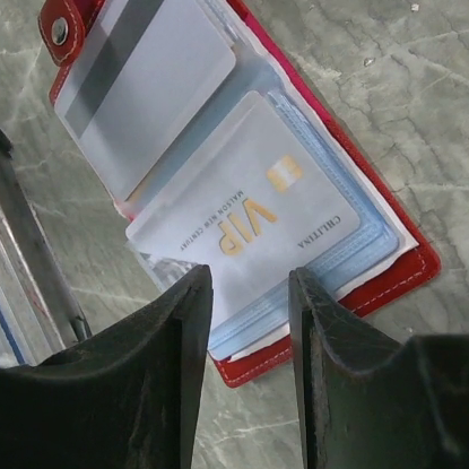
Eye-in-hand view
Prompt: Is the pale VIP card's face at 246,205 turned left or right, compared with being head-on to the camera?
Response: Left

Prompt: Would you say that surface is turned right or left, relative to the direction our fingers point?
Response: Left

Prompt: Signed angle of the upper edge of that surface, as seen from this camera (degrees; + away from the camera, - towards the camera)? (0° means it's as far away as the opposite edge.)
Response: -14

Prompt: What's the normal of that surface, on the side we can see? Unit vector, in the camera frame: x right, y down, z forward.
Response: (-0.55, 0.25, -0.80)

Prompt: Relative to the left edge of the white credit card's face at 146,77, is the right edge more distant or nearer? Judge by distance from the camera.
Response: Nearer

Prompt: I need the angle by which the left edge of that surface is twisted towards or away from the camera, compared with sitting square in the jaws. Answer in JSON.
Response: {"direction": "away", "degrees": 33}

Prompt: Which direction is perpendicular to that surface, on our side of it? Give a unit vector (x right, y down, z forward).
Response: (-0.60, 0.29, -0.75)

